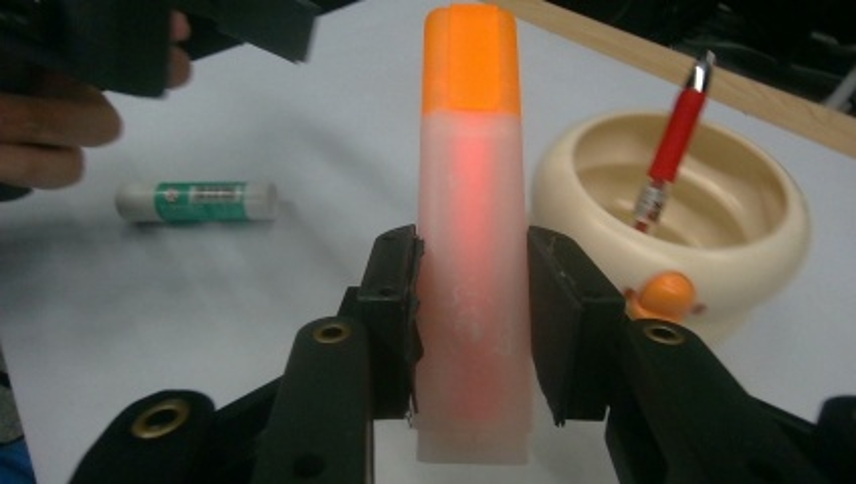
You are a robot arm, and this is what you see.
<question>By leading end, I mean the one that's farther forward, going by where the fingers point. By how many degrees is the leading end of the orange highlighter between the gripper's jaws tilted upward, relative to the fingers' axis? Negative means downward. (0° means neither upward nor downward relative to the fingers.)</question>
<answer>61</answer>
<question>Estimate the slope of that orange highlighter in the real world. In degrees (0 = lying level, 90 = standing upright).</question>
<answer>29°</answer>
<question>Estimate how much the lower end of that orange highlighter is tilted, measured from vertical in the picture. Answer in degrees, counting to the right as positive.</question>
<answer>1</answer>
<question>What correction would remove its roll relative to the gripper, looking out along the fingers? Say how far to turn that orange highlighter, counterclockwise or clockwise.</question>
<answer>0°</answer>
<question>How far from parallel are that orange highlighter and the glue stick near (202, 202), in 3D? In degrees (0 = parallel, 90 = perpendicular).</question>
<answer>89°</answer>
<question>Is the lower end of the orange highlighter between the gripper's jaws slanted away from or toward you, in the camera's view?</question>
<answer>toward me</answer>
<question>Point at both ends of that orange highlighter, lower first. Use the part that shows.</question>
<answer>(474, 463) and (469, 4)</answer>
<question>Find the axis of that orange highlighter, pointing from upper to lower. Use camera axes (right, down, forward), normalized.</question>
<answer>[-0.01, 0.98, -0.19]</answer>
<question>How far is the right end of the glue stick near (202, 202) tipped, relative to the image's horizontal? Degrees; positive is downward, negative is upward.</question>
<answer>-1</answer>
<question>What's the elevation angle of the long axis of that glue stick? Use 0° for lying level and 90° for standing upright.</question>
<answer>0°</answer>
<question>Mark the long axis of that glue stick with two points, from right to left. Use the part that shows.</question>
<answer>(277, 201) and (116, 204)</answer>
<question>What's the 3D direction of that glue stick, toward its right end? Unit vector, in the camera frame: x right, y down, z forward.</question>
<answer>[1.00, -0.01, 0.00]</answer>
